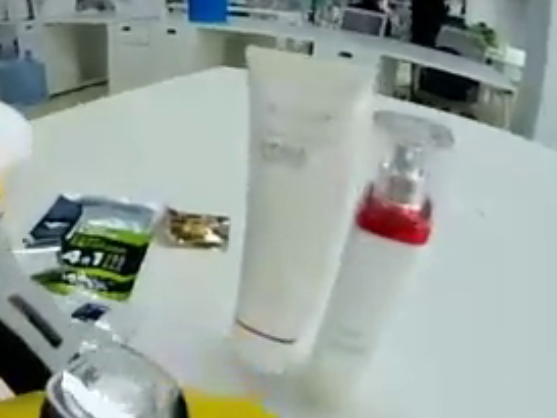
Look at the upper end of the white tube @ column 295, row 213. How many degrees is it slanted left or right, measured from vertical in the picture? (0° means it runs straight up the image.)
11° right
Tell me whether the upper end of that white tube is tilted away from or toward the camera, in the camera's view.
Toward
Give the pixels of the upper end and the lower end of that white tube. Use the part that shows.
column 319, row 54 and column 255, row 368
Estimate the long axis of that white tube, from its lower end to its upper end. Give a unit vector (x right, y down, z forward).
[0.17, -0.89, -0.43]
